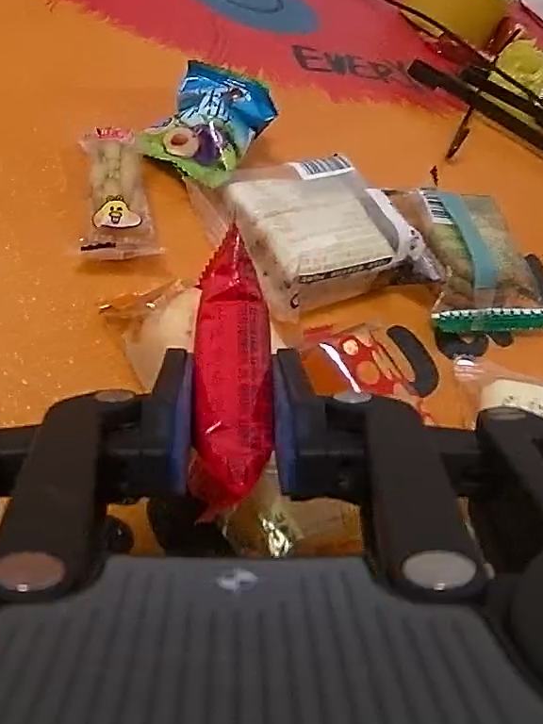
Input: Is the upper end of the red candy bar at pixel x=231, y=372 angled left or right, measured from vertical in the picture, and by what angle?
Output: Right by 2 degrees.
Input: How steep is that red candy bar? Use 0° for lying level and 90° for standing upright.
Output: 1 degree.
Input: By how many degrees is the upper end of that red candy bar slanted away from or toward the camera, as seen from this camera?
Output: Away by 39 degrees.
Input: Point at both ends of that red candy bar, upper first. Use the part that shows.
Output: x=236, y=225 and x=227, y=518
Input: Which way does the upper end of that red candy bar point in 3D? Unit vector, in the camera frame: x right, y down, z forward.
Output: [-0.01, -0.79, 0.61]
